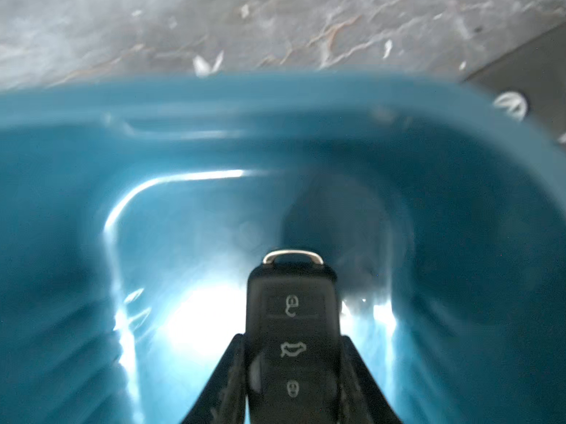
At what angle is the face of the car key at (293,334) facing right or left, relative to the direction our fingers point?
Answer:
0 degrees
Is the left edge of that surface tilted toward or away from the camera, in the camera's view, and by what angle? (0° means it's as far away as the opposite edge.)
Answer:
away by 1 degree
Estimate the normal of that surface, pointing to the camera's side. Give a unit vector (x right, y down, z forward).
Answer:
x=-0.06, y=-0.29, z=-0.96
